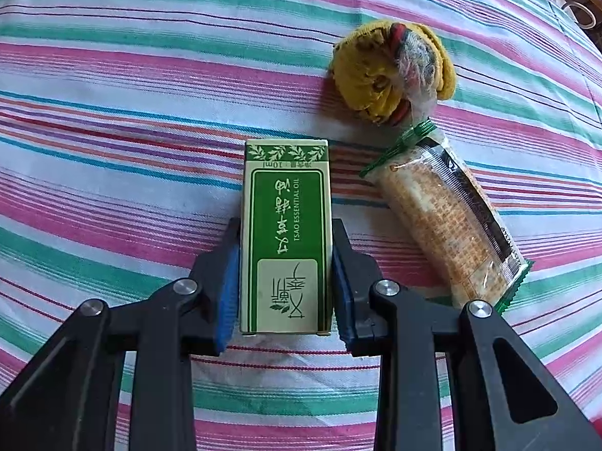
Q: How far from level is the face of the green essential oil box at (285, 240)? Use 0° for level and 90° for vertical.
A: 8 deg
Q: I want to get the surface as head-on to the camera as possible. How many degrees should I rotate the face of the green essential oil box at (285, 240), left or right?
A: Turn it 1 deg left
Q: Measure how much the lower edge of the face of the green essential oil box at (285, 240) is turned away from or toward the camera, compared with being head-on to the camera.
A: 5 deg toward
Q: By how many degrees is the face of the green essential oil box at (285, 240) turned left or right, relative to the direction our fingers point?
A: 1 deg right
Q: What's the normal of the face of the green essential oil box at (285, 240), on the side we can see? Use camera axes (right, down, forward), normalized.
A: [0.07, -0.13, -0.99]
